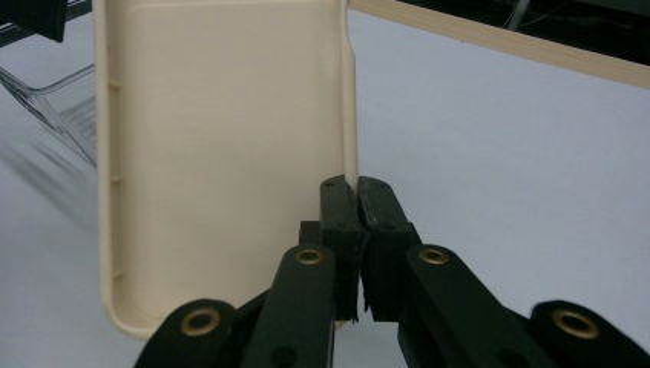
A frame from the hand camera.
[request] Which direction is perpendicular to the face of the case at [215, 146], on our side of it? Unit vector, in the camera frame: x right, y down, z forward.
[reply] (0.02, 0.01, -1.00)
